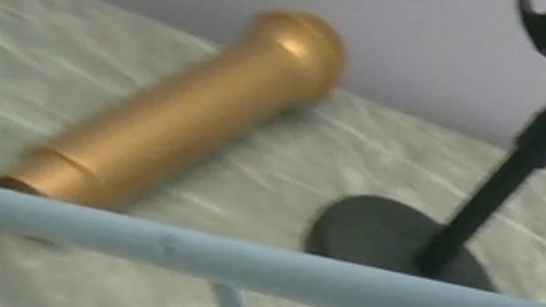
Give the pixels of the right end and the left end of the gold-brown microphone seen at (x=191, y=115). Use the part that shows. (x=337, y=34) and (x=23, y=205)
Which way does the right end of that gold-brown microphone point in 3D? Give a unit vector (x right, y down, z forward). x=0.49, y=-0.41, z=0.77
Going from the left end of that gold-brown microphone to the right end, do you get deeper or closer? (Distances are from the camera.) deeper
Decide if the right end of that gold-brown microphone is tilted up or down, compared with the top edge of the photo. up
